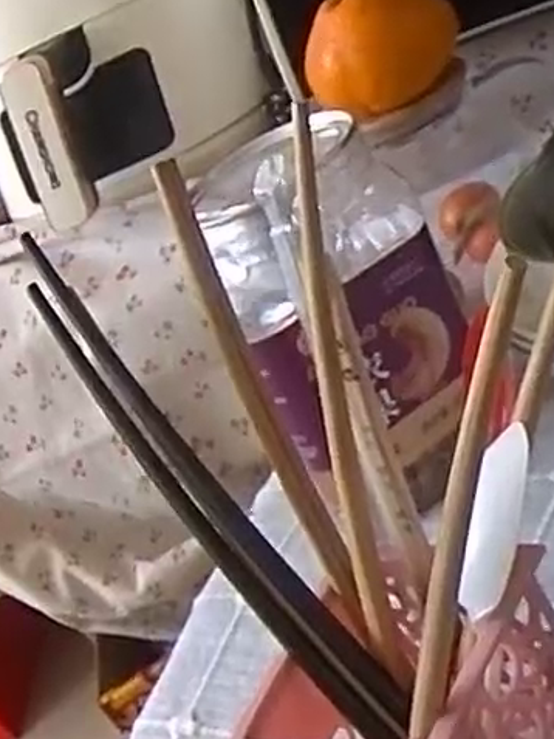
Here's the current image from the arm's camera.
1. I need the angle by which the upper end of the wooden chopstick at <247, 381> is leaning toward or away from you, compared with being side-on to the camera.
0°
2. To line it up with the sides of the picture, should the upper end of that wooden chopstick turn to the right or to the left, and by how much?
turn it right by 24°
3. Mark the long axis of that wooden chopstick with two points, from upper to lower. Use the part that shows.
<160, 160> and <352, 595>
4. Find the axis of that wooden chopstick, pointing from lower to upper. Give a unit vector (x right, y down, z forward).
x=-0.44, y=-0.90, z=0.00
